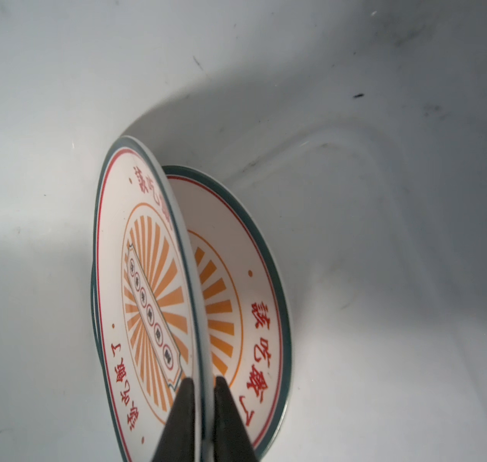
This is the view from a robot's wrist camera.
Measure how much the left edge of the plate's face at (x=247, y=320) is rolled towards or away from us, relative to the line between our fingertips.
Away by 40 degrees
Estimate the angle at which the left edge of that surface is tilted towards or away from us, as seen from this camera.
Away by 30 degrees
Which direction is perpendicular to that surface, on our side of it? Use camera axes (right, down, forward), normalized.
[-0.49, -0.02, -0.87]
